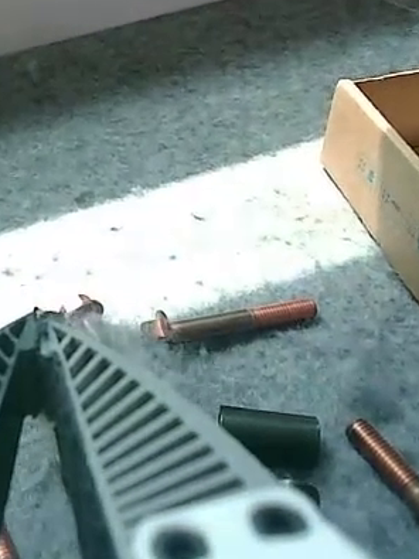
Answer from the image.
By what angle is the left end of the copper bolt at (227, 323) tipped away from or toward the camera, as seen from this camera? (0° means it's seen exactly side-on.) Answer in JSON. {"direction": "toward", "degrees": 22}
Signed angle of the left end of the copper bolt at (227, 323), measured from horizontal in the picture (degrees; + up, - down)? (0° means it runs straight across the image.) -8
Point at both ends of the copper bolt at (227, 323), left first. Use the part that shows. (143, 335) and (317, 309)
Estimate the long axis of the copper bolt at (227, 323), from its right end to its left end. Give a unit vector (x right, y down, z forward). [-0.92, 0.14, -0.36]
